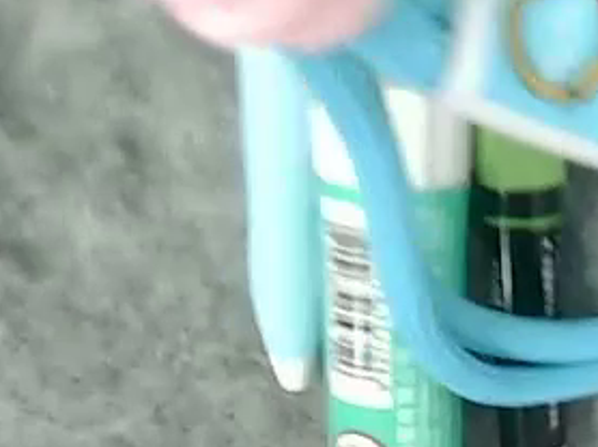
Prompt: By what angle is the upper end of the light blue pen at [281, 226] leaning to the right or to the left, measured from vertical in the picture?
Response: 5° left

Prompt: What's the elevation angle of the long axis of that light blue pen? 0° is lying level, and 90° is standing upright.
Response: 1°

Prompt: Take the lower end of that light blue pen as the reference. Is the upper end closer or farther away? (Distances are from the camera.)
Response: closer

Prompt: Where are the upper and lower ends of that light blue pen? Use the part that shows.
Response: [265, 50] and [295, 391]

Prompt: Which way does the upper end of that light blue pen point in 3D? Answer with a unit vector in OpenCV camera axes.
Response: (-0.05, -0.97, -0.25)

